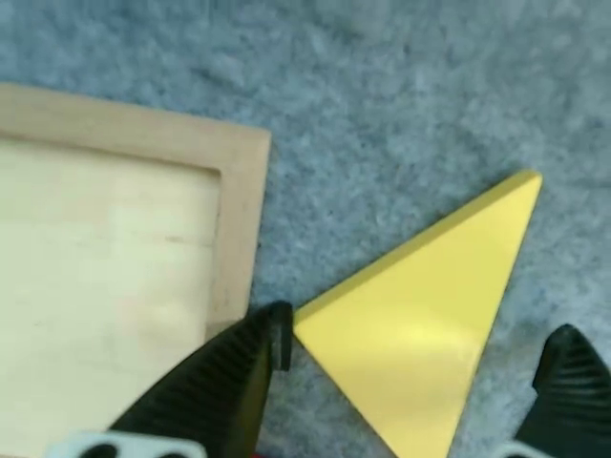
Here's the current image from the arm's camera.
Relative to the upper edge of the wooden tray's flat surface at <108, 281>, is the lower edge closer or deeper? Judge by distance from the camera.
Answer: deeper
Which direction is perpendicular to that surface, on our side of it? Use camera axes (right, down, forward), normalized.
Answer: [-0.03, 0.34, -0.94]
